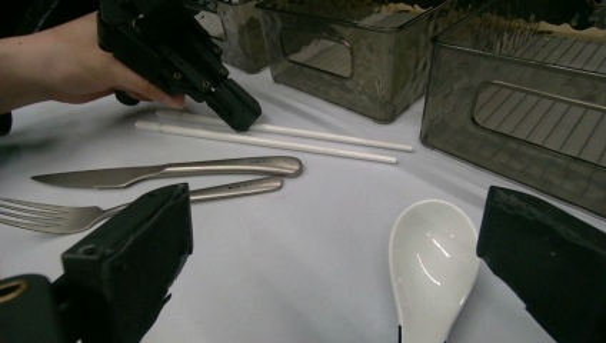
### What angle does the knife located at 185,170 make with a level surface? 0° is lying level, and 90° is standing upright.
0°

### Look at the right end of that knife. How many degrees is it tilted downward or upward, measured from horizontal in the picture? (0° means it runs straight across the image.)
Upward by 5°

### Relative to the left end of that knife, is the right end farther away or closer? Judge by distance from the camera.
Closer

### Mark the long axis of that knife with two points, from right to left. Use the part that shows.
302,160 and 32,183

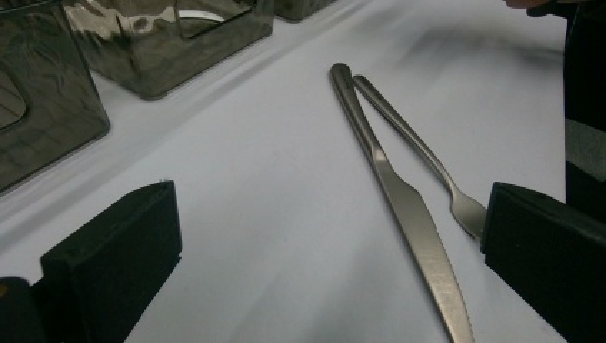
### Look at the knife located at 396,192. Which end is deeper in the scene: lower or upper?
The upper end

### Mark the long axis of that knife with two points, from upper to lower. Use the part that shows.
331,67 and 473,340

